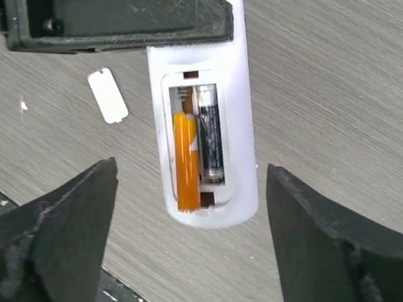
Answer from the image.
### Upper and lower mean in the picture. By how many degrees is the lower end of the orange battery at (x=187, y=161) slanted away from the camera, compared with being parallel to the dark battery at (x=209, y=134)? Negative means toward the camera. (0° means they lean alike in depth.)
-3

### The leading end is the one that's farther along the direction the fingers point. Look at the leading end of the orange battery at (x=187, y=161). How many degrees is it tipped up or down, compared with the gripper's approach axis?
up by 48°

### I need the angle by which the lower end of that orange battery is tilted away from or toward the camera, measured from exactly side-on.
away from the camera by 13°

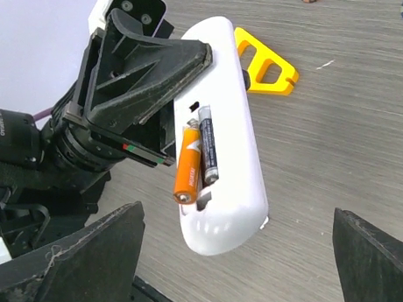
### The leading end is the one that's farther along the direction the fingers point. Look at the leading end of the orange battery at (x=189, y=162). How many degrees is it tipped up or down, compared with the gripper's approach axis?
up by 5°

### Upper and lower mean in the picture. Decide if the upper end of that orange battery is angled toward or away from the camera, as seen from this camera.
away from the camera

